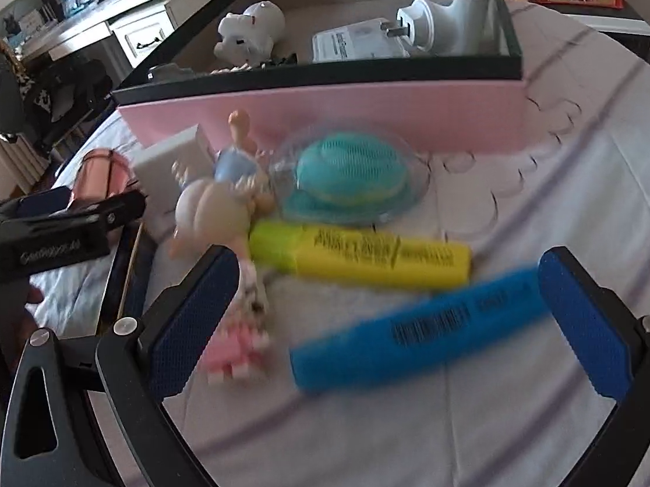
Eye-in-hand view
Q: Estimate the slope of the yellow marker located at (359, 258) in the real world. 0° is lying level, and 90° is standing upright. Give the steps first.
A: Ends: left (249, 239); right (471, 270)
Axis, right to left (right, down, forward): (-0.91, -0.13, 0.38)
Up: (-0.28, -0.51, -0.81)
Result: 1 degree
